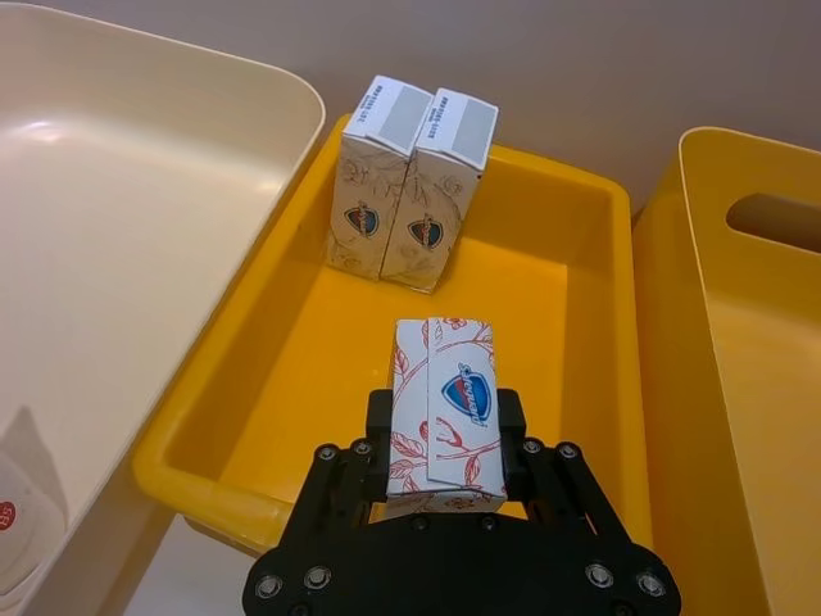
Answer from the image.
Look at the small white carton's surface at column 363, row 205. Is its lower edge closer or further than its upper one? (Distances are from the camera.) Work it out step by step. Normal (right, down, forward): (-0.24, 0.74, -0.63)
Result: further
